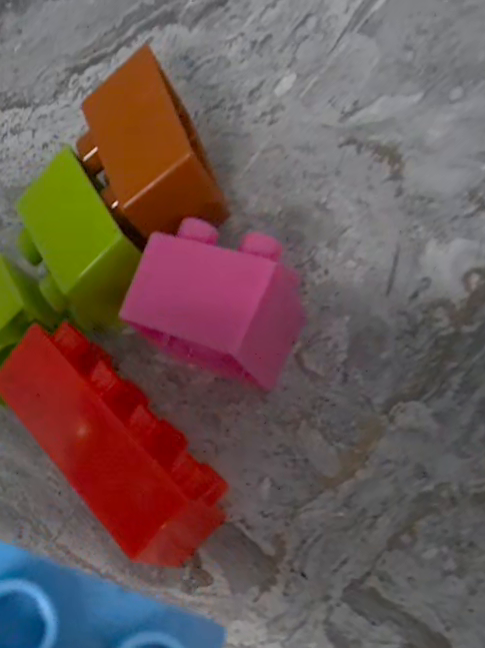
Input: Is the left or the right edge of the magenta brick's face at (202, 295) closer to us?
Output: Right
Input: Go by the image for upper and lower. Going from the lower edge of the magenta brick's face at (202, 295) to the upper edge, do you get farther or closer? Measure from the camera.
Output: Farther
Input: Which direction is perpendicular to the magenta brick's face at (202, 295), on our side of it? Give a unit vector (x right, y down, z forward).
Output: (-0.29, -0.30, -0.91)
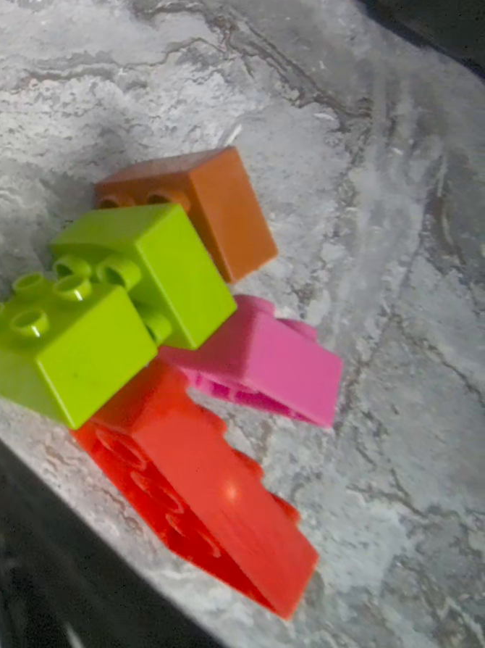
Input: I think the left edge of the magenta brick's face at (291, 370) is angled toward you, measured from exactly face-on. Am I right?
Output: Yes
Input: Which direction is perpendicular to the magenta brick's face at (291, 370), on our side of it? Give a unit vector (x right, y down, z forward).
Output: (0.80, 0.06, -0.60)
